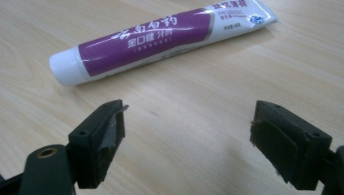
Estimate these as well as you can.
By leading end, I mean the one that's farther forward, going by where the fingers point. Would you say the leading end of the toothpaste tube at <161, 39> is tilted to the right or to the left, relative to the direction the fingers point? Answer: right
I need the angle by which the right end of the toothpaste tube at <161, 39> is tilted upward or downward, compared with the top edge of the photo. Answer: 17° up
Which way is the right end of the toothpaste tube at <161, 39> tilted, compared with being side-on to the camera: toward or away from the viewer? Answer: away
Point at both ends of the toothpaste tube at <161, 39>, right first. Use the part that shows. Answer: <275, 4> and <53, 73>
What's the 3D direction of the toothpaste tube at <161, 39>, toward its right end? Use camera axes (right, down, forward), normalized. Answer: (0.92, -0.35, 0.17)
